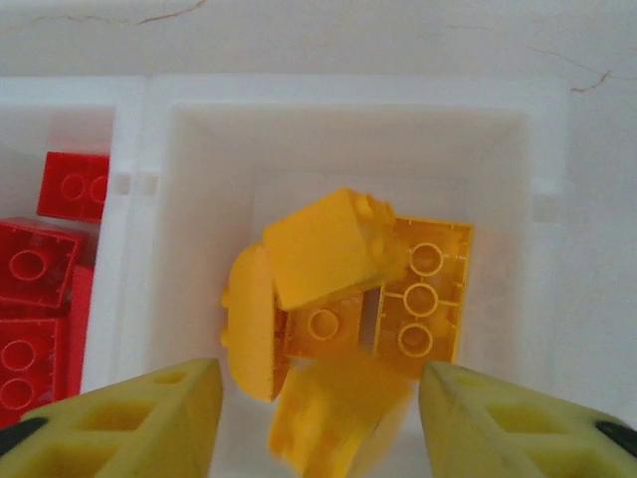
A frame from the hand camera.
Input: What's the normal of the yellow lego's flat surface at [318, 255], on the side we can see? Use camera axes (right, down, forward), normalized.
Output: (-0.37, -0.06, -0.93)
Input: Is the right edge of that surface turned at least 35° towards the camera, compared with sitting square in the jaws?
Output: No.
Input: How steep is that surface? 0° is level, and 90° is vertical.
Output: 12°.
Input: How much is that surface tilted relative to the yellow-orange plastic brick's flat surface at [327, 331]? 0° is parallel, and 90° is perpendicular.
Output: 14°.
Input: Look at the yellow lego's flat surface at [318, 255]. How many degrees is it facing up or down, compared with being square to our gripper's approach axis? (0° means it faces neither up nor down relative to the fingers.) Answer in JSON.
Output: {"direction": "up", "degrees": 30}
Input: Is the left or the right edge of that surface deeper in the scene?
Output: Left.
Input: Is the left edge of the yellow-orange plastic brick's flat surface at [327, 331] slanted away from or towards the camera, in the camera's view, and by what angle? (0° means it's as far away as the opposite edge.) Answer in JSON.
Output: {"direction": "away", "degrees": 6}
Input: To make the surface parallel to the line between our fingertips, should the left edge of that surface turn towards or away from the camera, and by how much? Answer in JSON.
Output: {"turn": "towards", "degrees": 7}
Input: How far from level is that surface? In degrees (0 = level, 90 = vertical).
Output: 3°.
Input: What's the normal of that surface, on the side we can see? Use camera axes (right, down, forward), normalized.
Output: (-0.13, -0.05, -0.99)
